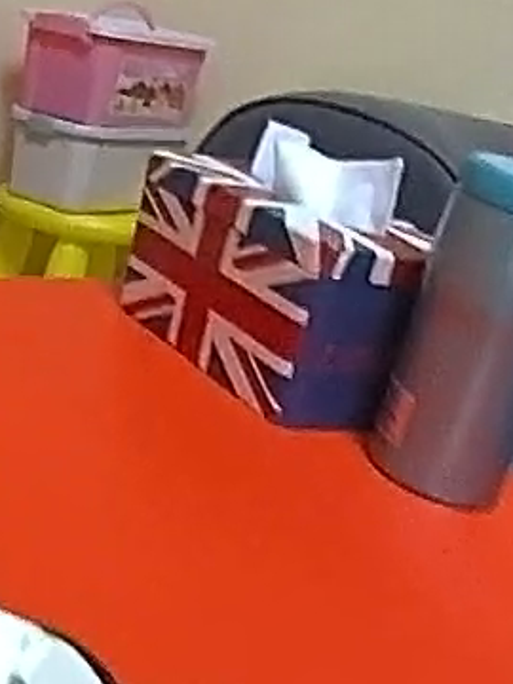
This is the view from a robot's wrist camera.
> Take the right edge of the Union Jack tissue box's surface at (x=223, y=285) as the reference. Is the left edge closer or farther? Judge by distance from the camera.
farther
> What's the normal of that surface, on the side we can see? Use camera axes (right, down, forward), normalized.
x=-0.80, y=-0.02, z=-0.60
